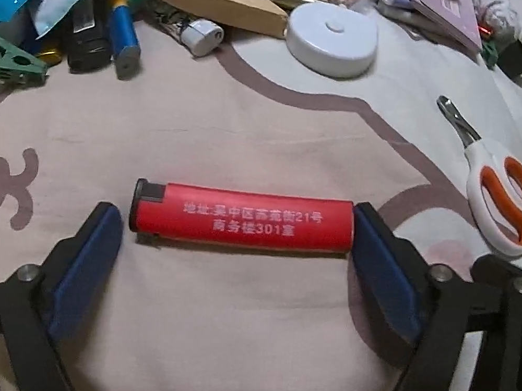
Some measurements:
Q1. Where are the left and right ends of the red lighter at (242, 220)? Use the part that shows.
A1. (131, 201) and (353, 230)

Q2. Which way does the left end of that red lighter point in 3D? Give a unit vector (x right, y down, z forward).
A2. [-0.99, -0.13, -0.10]

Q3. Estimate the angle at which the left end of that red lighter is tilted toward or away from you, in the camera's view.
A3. Toward me by 4 degrees

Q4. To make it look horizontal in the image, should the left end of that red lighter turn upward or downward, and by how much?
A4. Turn it downward by 7 degrees

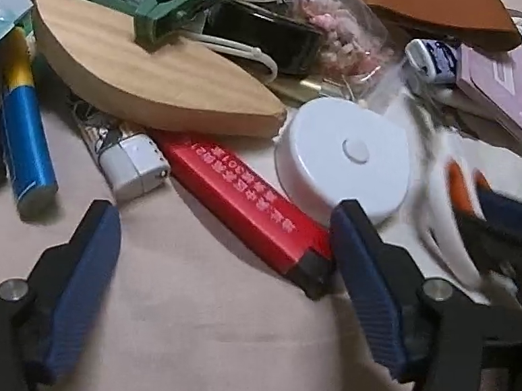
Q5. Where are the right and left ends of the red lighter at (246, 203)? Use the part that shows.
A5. (335, 281) and (158, 122)

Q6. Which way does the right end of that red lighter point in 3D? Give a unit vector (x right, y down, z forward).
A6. [0.74, 0.66, -0.12]

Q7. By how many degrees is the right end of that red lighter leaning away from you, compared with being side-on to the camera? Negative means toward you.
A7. -8

